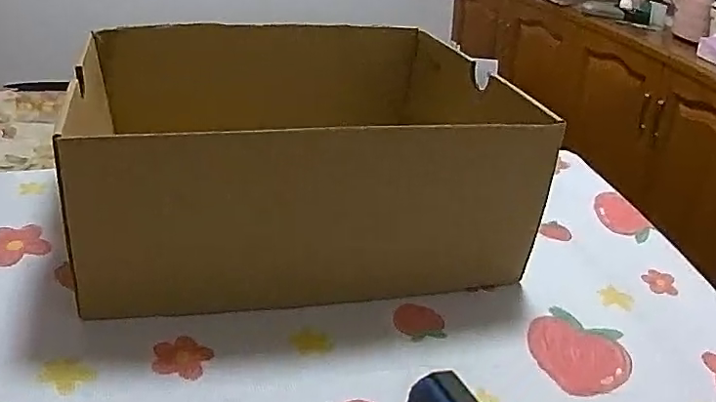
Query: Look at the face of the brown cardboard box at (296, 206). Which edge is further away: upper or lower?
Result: lower
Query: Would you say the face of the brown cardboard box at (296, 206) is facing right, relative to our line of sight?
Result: yes
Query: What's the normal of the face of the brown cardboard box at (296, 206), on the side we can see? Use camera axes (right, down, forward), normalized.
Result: x=0.31, y=0.53, z=-0.79
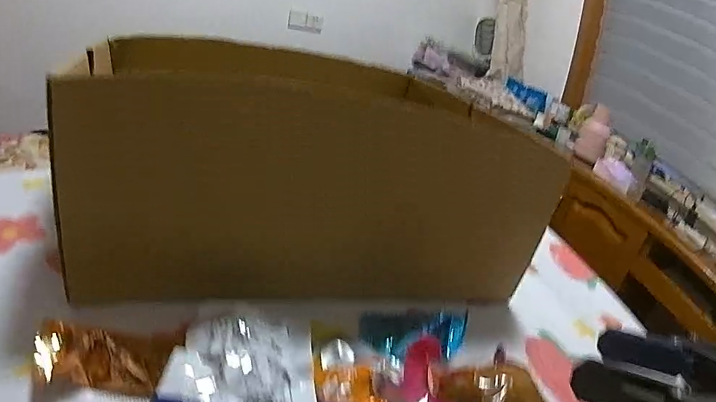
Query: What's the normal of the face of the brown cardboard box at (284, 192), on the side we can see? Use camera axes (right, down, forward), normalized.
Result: x=0.37, y=0.48, z=-0.80
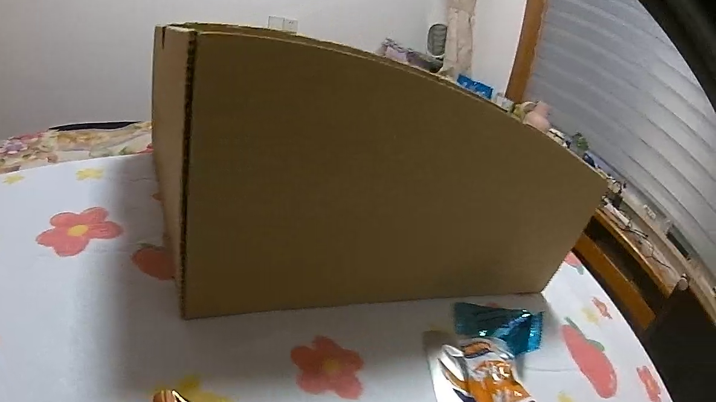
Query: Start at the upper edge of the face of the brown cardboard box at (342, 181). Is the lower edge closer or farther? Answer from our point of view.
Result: farther
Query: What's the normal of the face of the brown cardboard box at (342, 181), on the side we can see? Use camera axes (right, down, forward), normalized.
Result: x=0.44, y=0.53, z=-0.72
